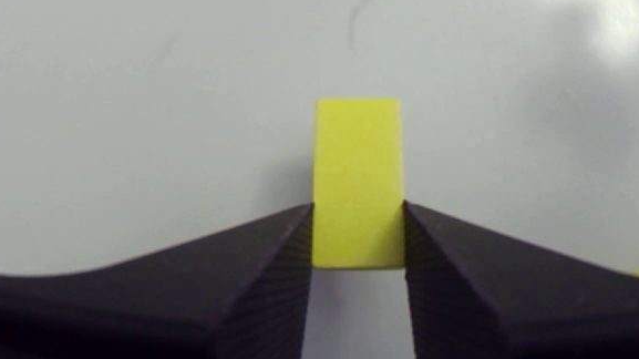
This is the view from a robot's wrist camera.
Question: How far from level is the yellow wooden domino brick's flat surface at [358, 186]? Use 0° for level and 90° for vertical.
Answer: 8 deg.

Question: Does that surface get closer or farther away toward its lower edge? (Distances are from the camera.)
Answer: Closer.

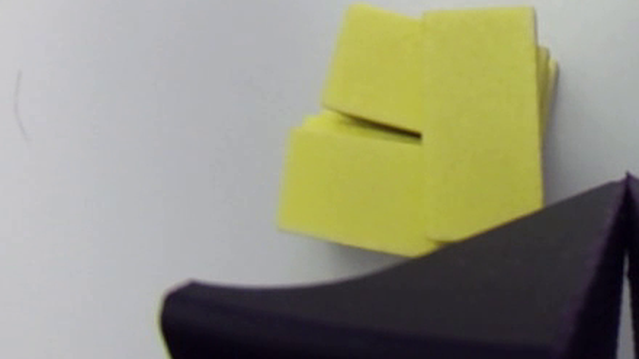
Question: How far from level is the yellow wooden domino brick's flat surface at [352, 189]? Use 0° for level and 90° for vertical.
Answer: 3 deg.

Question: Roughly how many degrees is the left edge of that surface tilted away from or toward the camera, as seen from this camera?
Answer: Away by 23 deg.

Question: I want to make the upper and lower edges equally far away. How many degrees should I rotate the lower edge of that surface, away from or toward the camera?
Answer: Turn it away from the camera by 5 deg.

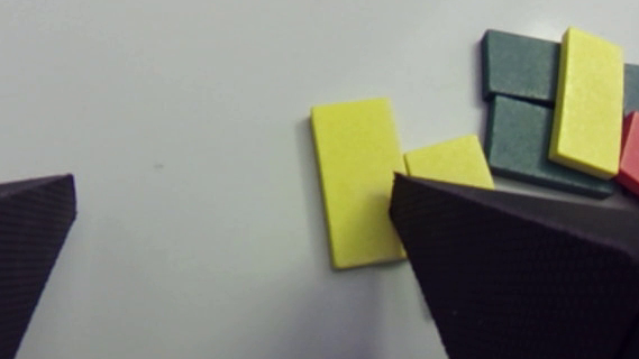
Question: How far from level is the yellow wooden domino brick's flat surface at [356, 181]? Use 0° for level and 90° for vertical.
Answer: 0 deg.

